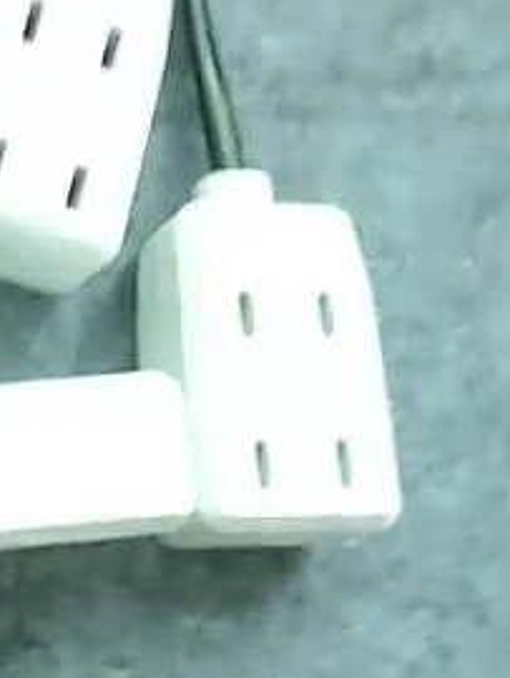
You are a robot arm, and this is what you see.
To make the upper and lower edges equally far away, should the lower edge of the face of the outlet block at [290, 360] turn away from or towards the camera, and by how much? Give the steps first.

Normal (right, down, forward): [0.43, -0.38, -0.82]
Result: turn it 24° away from the camera

